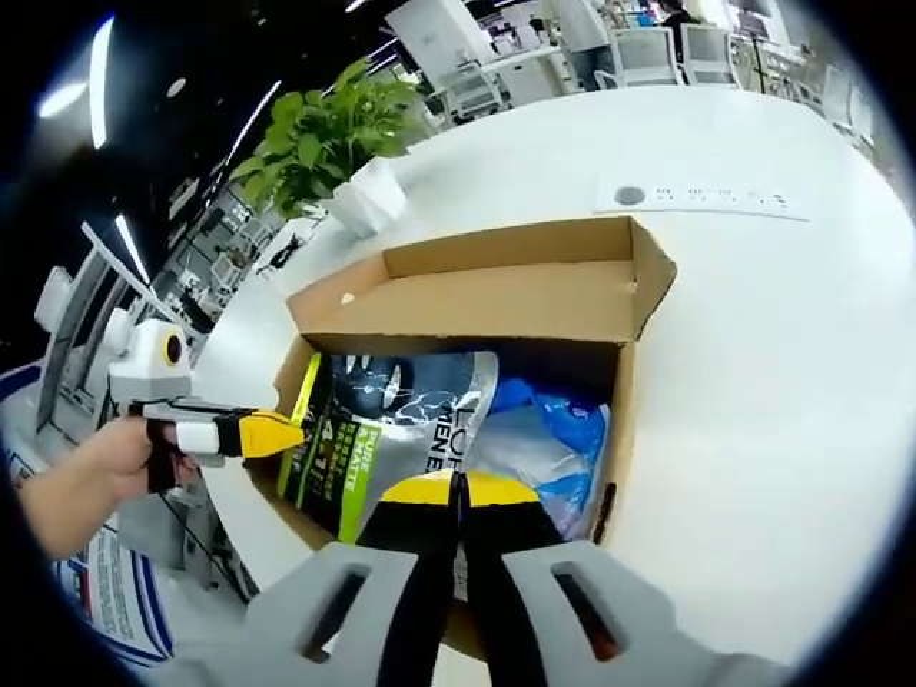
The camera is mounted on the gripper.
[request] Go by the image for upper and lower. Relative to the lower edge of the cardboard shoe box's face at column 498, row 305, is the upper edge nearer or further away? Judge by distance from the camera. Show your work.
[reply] Normal (right, down, forward): [-0.25, -0.87, -0.43]
Result: Further away
